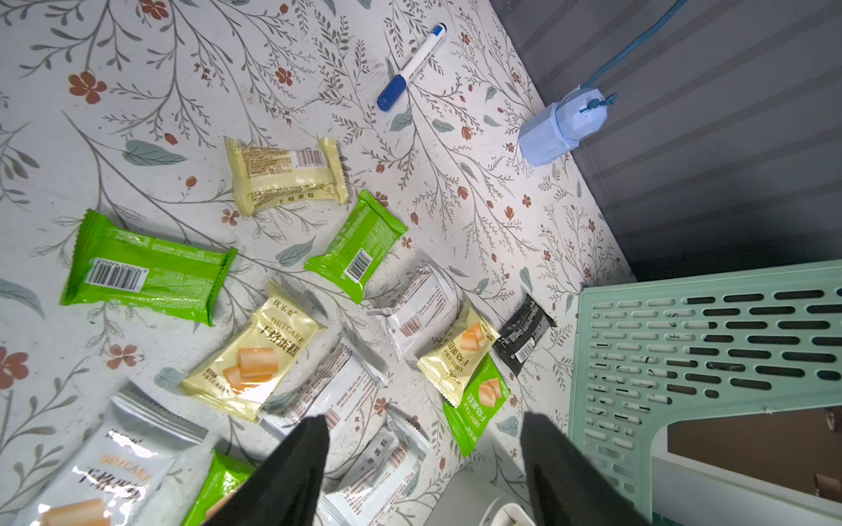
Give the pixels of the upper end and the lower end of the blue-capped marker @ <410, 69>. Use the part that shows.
<445, 25> and <379, 108>
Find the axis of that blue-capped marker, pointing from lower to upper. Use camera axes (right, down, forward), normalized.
(0.46, -0.80, 0.39)
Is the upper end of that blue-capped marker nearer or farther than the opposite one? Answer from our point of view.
farther
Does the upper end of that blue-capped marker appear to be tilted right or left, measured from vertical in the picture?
right
